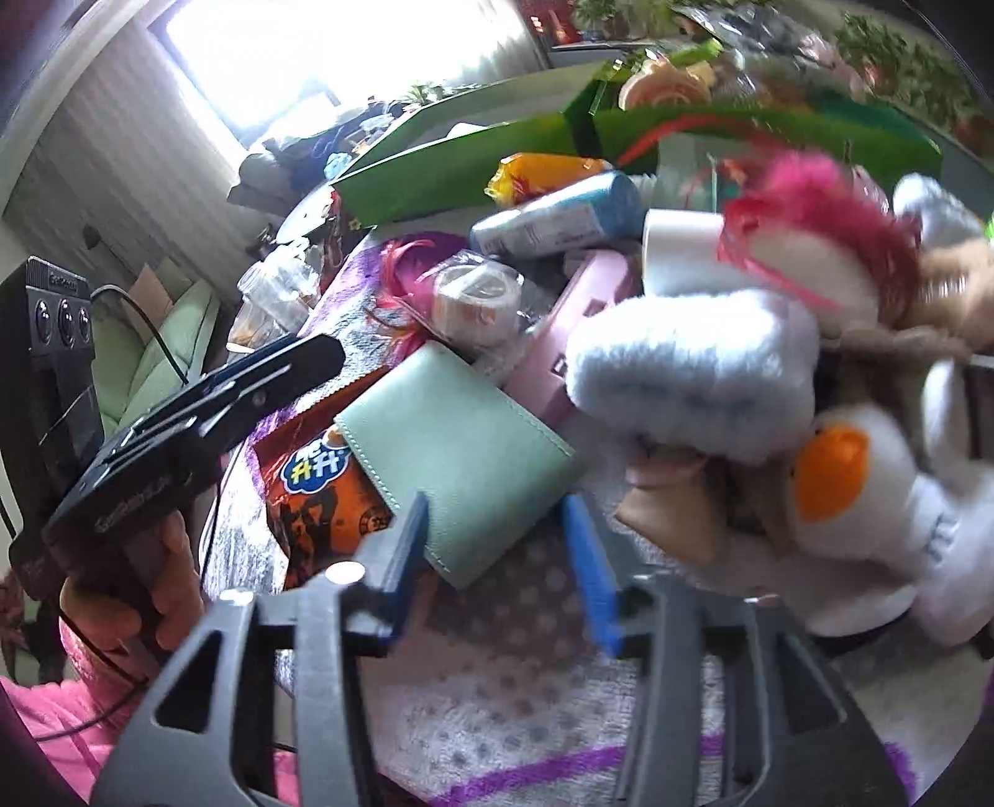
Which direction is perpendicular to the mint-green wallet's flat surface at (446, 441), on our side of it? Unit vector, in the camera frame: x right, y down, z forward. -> x=-0.26, y=-0.56, z=-0.79
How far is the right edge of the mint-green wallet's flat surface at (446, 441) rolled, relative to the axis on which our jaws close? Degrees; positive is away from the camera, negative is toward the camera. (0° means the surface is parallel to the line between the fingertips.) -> -15
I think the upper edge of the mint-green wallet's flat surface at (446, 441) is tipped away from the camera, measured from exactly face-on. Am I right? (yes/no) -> yes
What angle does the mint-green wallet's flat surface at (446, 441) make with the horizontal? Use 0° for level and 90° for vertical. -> 8°
